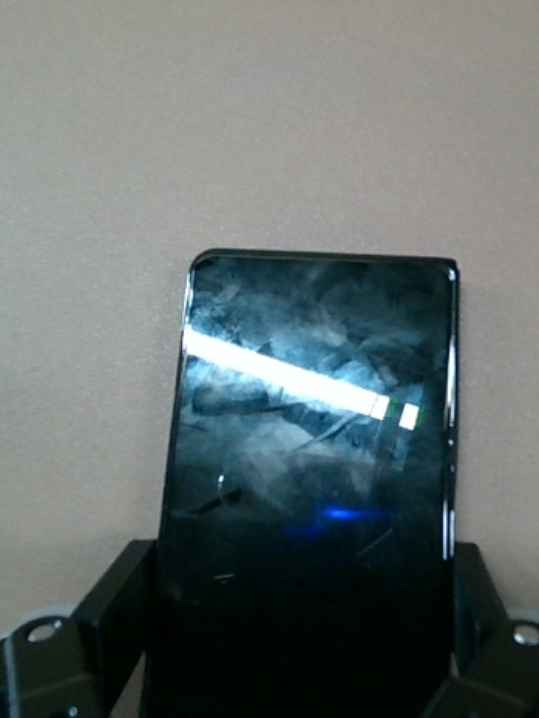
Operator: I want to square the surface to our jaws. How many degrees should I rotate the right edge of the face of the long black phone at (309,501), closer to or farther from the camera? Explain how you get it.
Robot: Normal (right, down, forward): (-0.16, -0.17, -0.97)
Line between the fingertips: (0.99, -0.01, -0.12)
Result: Turn it farther from the camera by 2°
